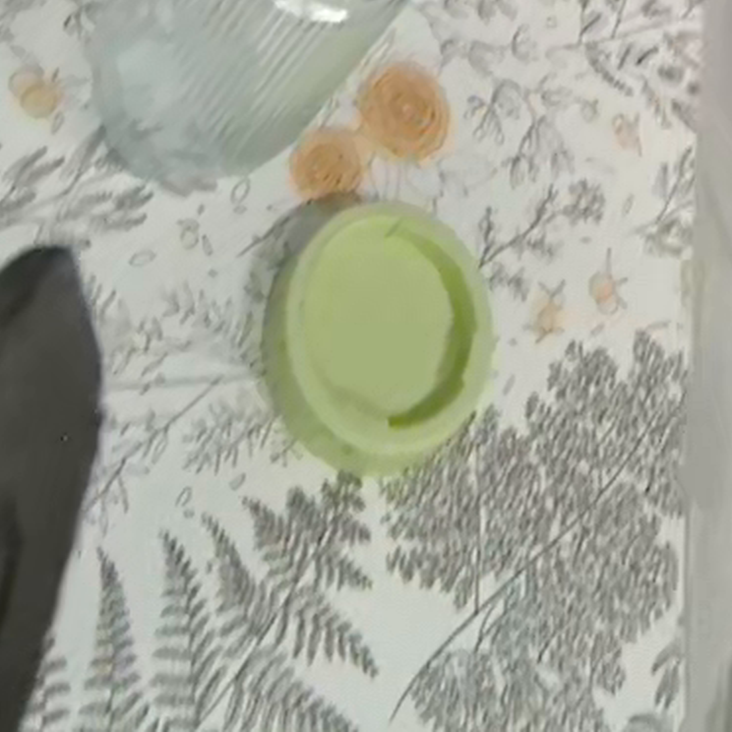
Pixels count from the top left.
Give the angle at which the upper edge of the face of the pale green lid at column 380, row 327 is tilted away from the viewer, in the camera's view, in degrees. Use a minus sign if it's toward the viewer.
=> 22
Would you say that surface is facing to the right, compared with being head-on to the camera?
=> yep
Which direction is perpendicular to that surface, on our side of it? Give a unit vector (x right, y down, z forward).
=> x=0.44, y=-0.33, z=-0.84
